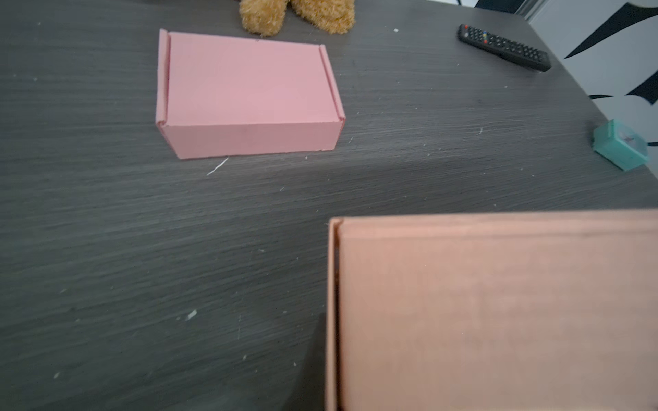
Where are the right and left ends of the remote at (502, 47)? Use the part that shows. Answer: (551, 66) and (458, 30)
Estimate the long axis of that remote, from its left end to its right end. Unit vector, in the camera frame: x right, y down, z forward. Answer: (0.94, 0.34, -0.02)
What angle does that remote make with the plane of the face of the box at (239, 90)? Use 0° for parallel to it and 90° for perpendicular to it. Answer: 6 degrees
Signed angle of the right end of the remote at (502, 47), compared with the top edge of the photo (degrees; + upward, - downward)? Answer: -21
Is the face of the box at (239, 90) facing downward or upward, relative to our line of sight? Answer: Upward
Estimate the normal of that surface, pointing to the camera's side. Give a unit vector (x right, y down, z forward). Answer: (0.22, -0.38, -0.90)
